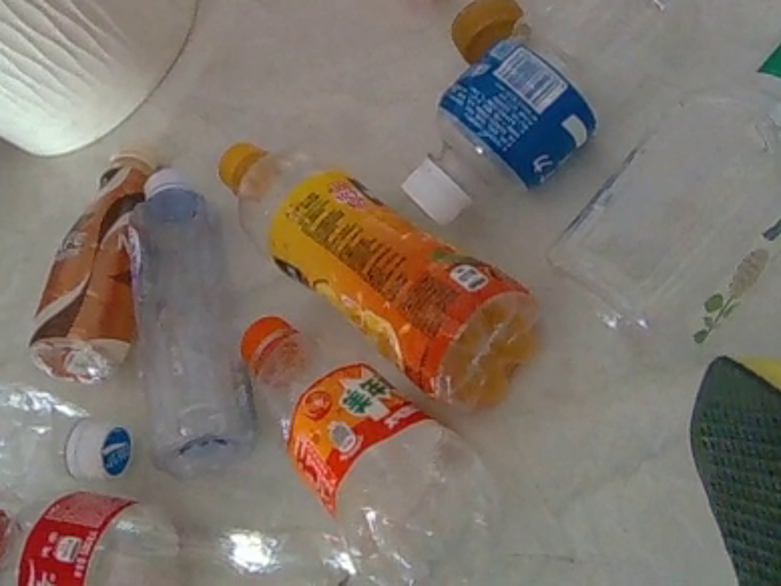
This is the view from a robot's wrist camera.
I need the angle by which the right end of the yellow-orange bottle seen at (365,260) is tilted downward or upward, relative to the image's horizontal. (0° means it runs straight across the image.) 38 deg down
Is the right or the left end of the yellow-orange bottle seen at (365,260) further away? Left
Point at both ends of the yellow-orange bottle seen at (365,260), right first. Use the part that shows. (515,378) and (227,150)
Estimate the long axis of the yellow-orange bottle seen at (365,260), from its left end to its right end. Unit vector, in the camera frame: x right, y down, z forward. (0.63, 0.50, -0.60)
